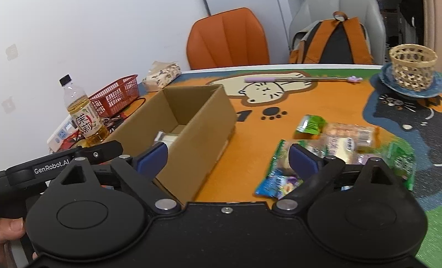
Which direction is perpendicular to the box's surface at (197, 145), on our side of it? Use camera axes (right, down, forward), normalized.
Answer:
x=0.82, y=-0.01, z=-0.57
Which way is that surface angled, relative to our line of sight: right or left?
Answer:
Right.
